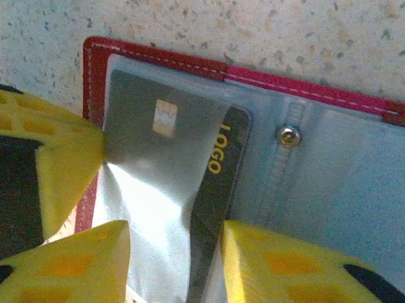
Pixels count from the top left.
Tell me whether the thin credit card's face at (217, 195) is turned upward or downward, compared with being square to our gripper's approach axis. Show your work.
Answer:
Normal (right, down, forward): x=-0.27, y=0.35, z=-0.90
Fingers: x=-0.09, y=-0.52, z=0.85
Result: Up.
